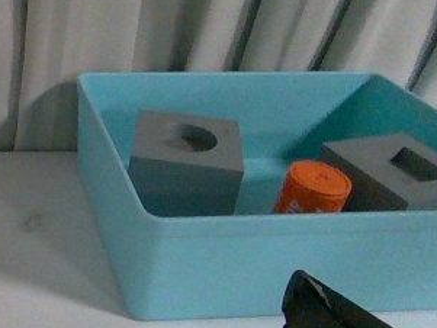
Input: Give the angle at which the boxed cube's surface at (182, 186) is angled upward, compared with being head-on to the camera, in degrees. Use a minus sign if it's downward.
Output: -29
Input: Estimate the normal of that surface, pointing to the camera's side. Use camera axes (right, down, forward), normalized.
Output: (0.02, 0.46, -0.89)
